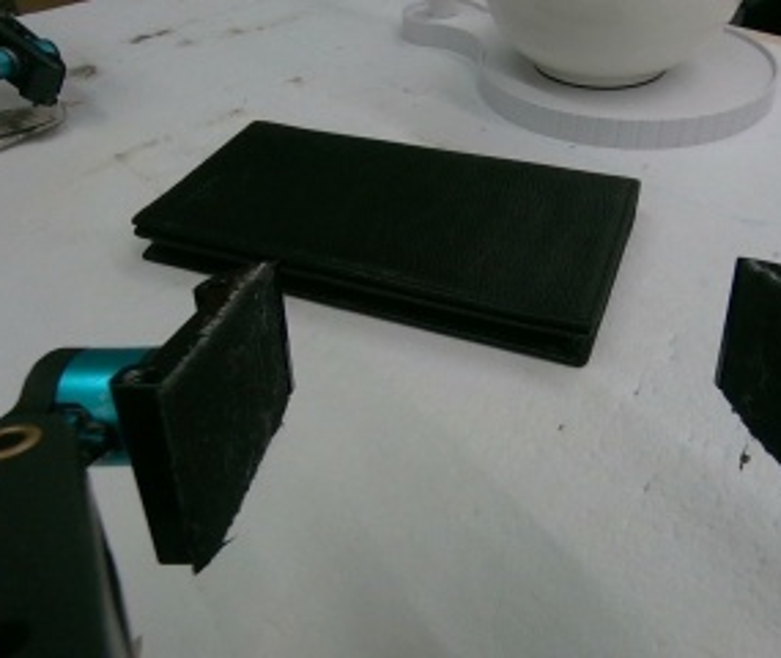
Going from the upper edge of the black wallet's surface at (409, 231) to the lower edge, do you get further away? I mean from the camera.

no

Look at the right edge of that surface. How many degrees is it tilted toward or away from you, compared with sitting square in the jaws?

3° toward

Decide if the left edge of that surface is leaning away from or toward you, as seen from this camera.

away

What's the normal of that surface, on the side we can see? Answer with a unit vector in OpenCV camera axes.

x=-0.13, y=-0.69, z=-0.72

